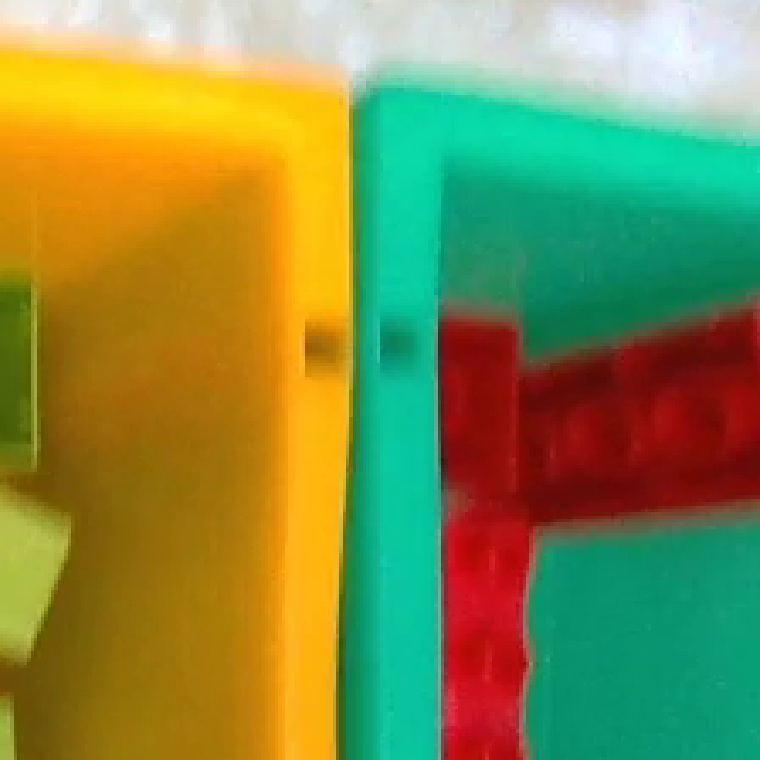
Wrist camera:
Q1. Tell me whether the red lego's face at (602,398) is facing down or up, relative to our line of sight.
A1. Down.

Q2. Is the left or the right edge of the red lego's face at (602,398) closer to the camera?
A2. Right.

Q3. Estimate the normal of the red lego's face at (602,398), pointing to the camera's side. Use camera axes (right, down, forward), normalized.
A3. [-0.65, 0.31, -0.70]

